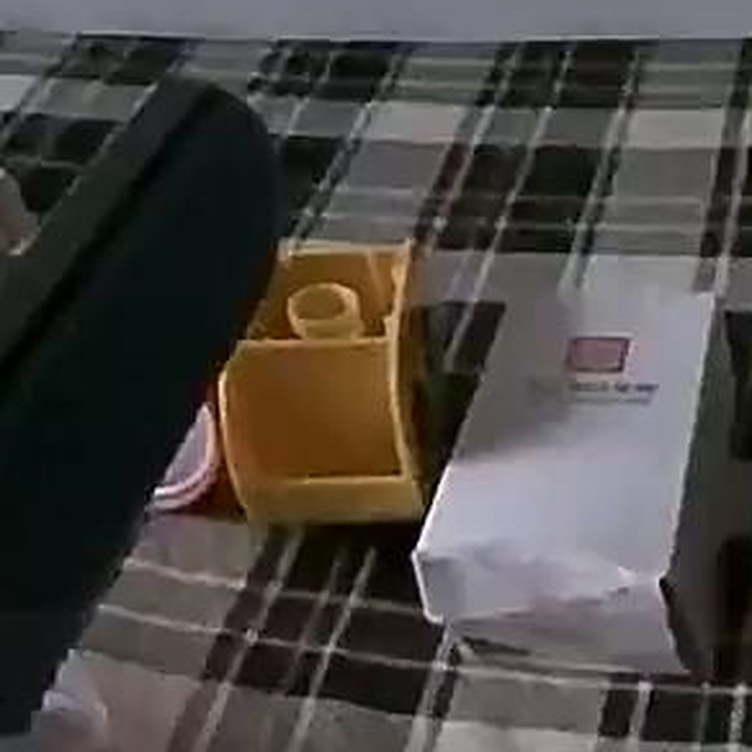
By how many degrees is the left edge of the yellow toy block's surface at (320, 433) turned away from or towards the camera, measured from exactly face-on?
Away by 2°.
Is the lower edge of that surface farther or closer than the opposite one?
Farther.
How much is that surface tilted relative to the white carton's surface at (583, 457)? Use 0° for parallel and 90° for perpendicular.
66°.
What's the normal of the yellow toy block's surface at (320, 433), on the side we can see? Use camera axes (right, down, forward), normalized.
(0.01, 0.23, -0.97)
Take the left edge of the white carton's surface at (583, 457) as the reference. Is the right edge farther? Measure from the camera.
No.
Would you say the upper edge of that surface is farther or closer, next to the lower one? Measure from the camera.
Farther.
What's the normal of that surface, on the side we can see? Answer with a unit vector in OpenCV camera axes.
(-0.17, -0.78, -0.60)
